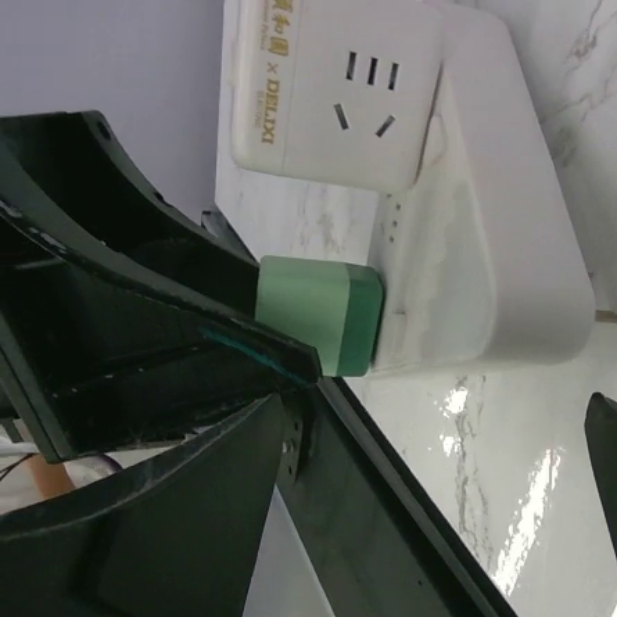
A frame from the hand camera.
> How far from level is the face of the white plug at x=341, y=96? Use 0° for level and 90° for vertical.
77 deg
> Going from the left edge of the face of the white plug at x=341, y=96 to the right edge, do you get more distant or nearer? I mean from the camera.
More distant
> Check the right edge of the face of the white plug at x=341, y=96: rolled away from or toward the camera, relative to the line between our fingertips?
Away
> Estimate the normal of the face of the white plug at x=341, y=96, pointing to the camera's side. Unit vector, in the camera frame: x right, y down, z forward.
(0.11, 0.37, -0.92)
